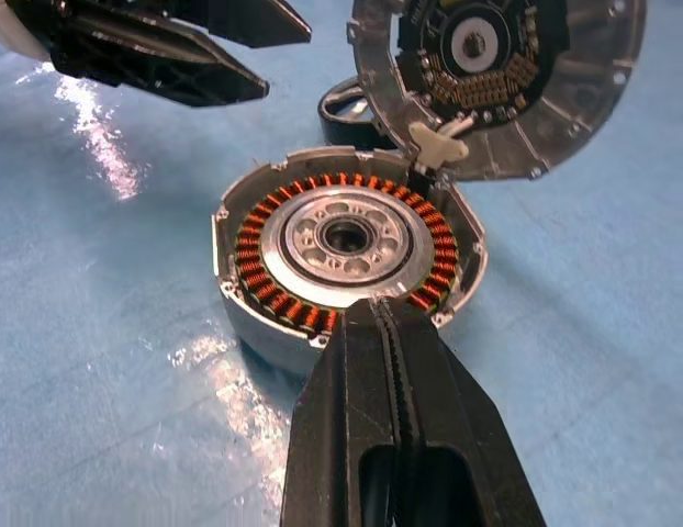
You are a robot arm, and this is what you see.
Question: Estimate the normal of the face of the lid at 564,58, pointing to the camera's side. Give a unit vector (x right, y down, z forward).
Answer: x=-0.66, y=0.40, z=-0.63

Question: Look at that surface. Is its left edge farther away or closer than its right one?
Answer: farther away

